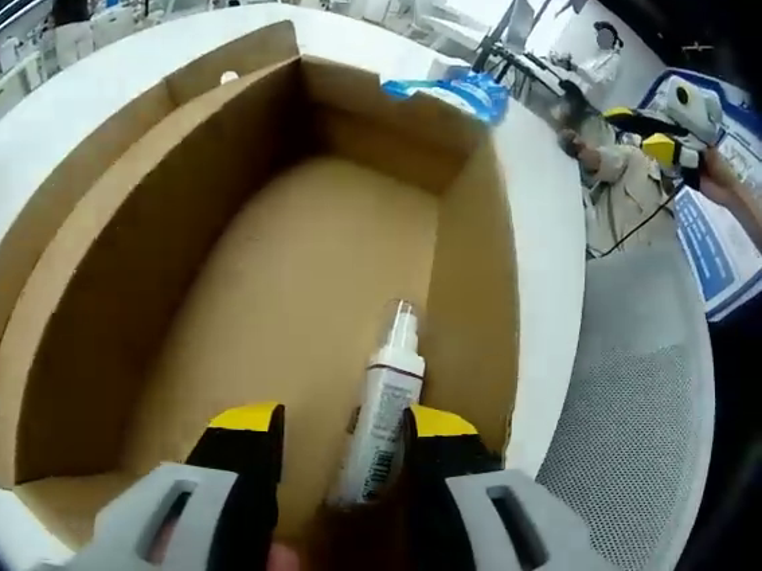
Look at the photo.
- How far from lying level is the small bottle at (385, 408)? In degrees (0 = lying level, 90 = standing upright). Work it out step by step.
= Ends: lower (353, 510); upper (409, 302)
Axis, upper to lower (right, down, forward): x=-0.22, y=0.82, z=-0.52
Up: x=0.33, y=-0.43, z=-0.84
Result: 1 deg
